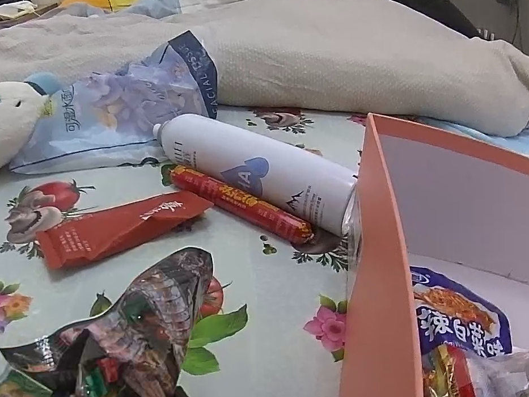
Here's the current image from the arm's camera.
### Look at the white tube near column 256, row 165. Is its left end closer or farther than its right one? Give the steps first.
Ends: left column 154, row 127; right column 354, row 210
Axis, right to left (right, down, forward): [-0.83, -0.38, 0.41]
Result: farther

